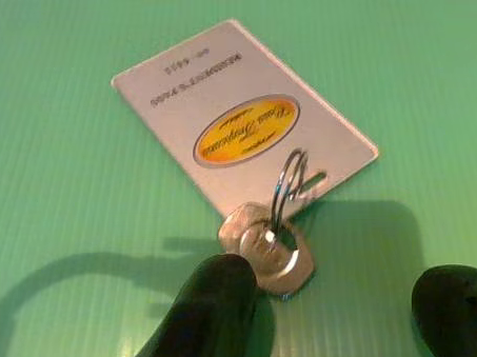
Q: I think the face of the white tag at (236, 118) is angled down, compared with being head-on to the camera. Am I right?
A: No
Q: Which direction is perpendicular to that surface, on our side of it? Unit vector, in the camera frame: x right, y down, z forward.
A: x=-0.16, y=-0.59, z=-0.79
